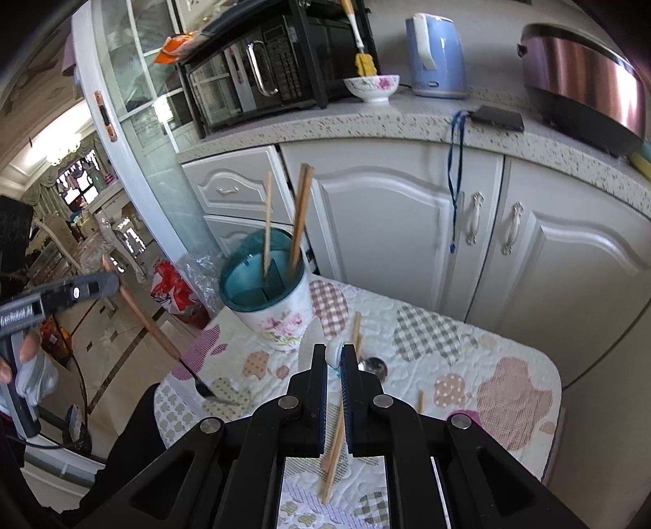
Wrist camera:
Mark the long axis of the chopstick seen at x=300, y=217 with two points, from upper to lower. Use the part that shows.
x=308, y=163 and x=293, y=272
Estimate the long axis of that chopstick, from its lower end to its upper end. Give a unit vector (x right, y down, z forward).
x=0.17, y=-0.83, z=-0.53
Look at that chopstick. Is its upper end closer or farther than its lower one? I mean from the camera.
Closer.
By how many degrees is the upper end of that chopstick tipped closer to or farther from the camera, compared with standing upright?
Farther from the camera by 4°.
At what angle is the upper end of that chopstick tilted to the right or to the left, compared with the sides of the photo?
To the right by 8°.
